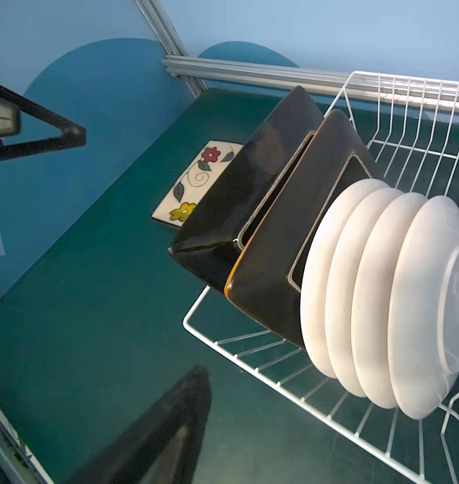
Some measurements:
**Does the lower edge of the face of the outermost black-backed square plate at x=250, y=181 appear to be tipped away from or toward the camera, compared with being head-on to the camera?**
toward

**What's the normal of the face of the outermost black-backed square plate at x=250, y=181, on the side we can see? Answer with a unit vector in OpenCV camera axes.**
x=0.16, y=-0.11, z=-0.98

